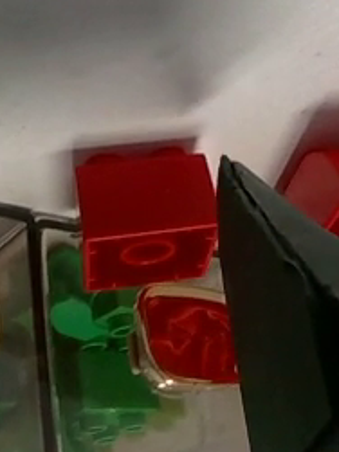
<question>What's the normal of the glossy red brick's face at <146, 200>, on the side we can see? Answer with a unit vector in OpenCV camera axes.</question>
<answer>x=0.12, y=-0.40, z=-0.91</answer>
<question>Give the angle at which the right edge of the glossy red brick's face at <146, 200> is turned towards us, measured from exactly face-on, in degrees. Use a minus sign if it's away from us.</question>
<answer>-6</answer>
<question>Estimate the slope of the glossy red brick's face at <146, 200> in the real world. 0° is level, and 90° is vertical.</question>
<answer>88°</answer>
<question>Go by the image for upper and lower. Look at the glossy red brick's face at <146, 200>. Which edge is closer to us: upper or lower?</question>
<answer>lower</answer>
